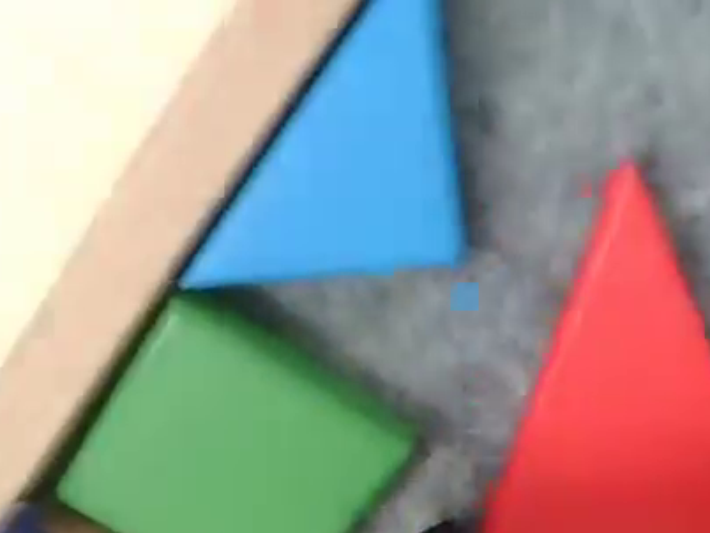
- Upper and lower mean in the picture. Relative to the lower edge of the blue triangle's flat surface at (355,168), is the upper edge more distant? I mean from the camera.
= no
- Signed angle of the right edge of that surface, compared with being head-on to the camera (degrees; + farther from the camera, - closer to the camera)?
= -8
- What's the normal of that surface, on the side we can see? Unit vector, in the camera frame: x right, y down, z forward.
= x=-0.13, y=0.27, z=-0.95
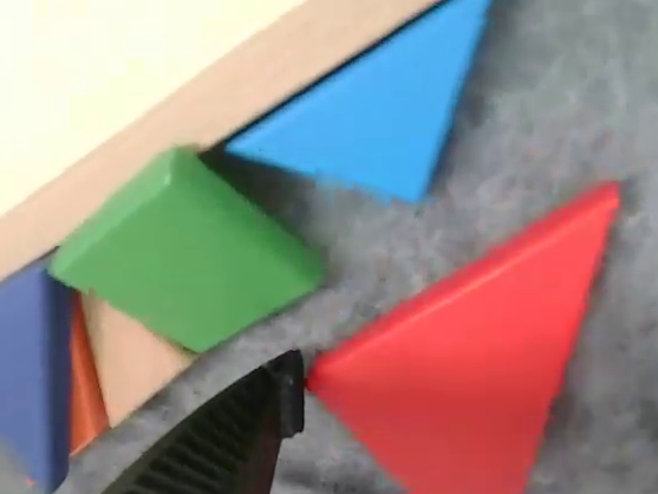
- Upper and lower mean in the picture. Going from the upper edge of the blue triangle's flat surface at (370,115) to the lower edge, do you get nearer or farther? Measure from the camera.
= farther
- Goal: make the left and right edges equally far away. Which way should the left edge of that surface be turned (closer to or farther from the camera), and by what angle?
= turn it 5° closer to the camera
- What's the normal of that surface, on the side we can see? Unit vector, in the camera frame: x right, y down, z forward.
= x=-0.15, y=0.46, z=-0.88
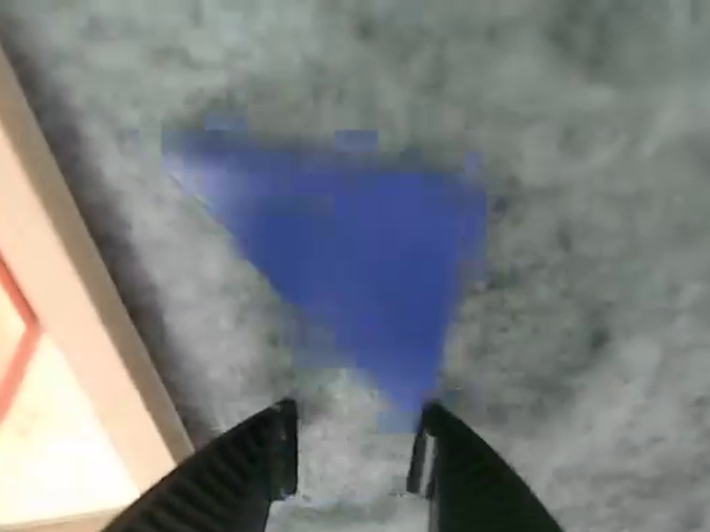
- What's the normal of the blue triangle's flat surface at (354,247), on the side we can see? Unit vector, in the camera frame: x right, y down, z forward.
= x=-0.02, y=0.51, z=-0.86
